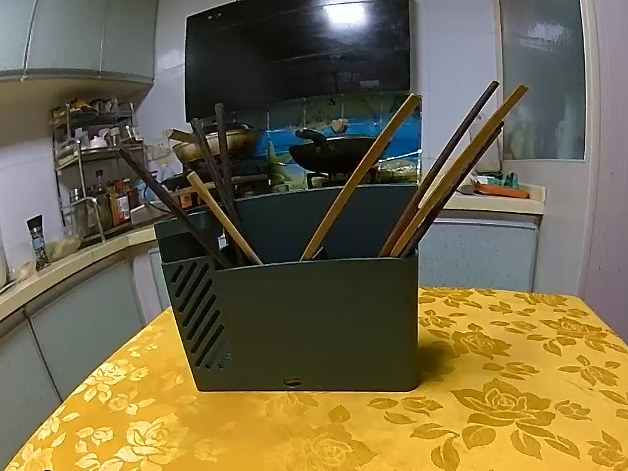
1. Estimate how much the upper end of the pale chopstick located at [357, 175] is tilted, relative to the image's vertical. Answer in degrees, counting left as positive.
-34
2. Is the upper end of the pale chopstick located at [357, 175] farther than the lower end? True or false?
false
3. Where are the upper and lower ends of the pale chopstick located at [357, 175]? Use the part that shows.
[417, 95] and [304, 261]
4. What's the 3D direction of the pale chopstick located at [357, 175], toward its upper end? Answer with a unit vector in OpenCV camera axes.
(0.40, -0.73, -0.55)
